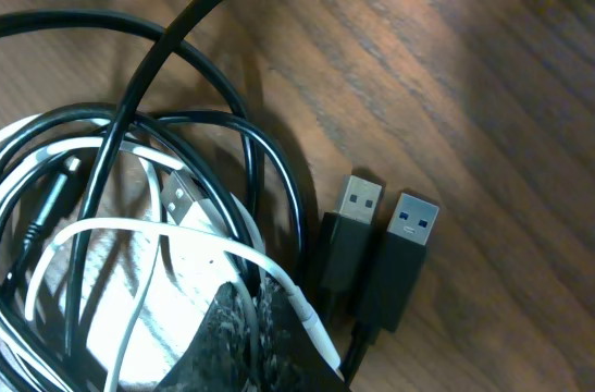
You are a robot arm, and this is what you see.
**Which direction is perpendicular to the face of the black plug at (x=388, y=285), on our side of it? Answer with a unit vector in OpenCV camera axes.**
[0.02, 0.00, -1.00]

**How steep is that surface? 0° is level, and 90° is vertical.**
2 degrees

